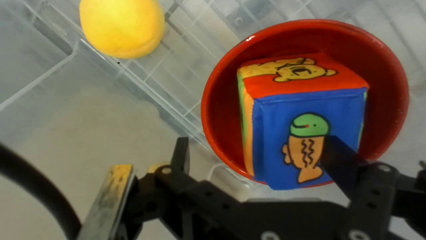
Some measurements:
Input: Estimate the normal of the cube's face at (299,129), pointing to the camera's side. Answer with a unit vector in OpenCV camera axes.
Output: x=-0.08, y=0.46, z=-0.88
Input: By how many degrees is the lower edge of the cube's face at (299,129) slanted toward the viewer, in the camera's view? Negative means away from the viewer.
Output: -30
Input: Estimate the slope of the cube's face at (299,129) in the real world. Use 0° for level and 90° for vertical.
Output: 7°.
